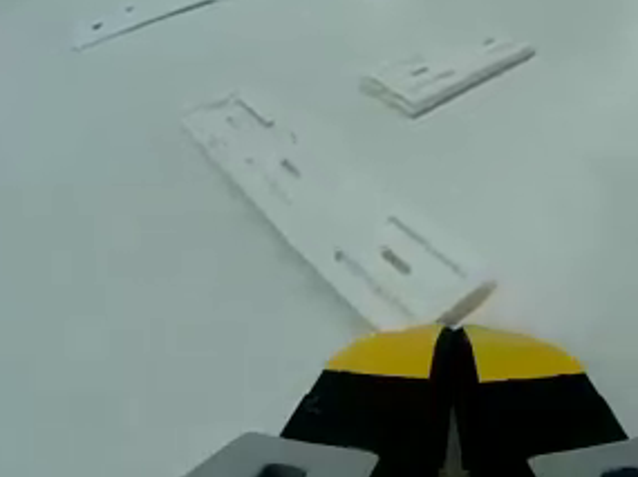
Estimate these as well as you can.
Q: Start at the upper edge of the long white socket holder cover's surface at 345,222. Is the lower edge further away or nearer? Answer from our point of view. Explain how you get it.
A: Normal (right, down, forward): (-0.14, -0.70, -0.70)
Result: nearer
